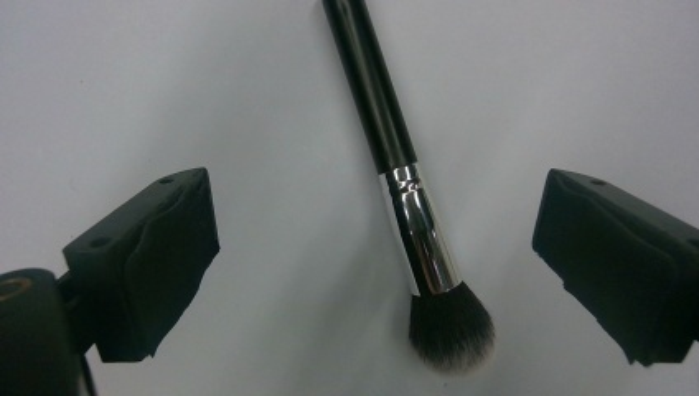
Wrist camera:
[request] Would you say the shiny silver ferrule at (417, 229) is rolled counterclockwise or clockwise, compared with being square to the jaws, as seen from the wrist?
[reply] counterclockwise
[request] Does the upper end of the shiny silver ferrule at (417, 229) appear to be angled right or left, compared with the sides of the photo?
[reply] left
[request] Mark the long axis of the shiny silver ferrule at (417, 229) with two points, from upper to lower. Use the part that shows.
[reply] (397, 168) and (438, 293)
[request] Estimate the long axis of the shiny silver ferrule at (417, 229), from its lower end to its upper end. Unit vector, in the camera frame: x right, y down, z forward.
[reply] (-0.31, -0.95, 0.02)
